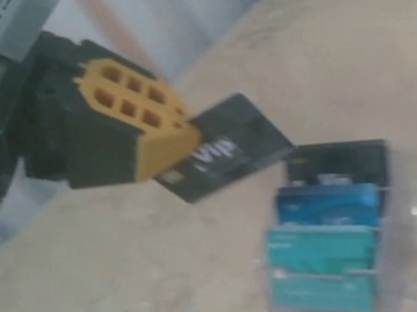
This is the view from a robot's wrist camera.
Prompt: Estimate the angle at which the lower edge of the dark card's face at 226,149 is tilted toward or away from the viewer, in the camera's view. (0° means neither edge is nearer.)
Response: 43° away

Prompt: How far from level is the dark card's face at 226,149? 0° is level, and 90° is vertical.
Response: 88°

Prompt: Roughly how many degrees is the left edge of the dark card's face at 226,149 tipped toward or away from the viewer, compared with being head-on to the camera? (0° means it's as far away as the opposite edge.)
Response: 7° away

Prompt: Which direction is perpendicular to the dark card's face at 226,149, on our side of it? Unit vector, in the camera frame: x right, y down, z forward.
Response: (-0.11, 0.68, -0.72)

